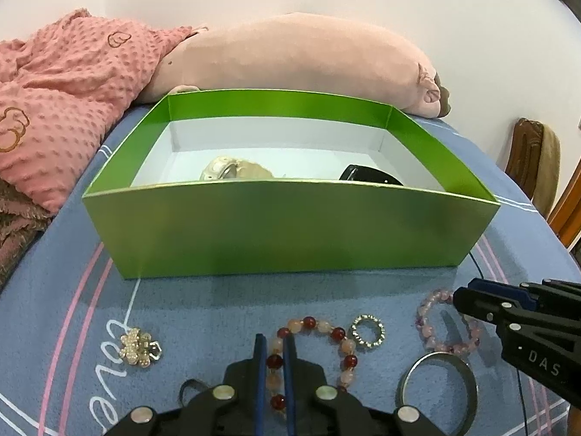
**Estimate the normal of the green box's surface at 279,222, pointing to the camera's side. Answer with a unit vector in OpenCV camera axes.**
(0.14, 0.65, -0.75)

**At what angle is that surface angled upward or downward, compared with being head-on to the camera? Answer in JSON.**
{"direction": "down", "degrees": 41}

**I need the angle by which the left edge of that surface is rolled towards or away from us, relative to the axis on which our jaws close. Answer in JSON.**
{"direction": "towards", "degrees": 5}

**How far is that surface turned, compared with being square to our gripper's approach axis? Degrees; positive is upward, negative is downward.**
-37

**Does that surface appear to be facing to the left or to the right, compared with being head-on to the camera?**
right

